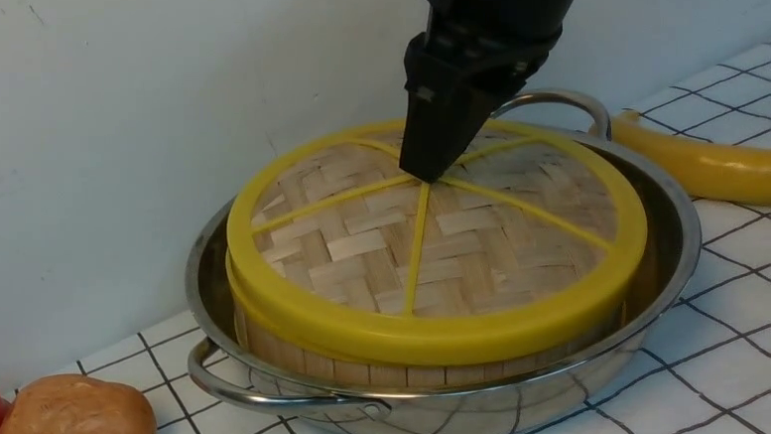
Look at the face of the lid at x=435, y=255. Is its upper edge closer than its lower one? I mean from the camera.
no
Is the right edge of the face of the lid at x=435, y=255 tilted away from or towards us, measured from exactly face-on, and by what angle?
0 deg
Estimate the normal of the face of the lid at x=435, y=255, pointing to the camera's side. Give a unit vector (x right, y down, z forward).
[-0.04, -0.78, -0.62]
